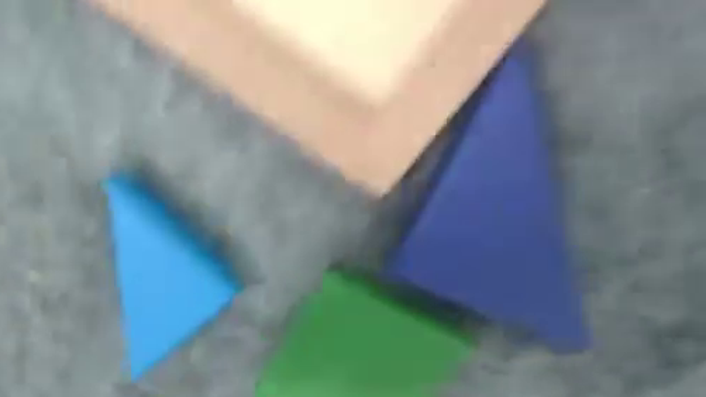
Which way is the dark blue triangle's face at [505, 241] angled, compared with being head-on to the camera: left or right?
right
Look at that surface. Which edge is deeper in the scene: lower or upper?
lower
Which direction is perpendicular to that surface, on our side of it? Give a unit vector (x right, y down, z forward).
[0.15, 0.34, -0.93]
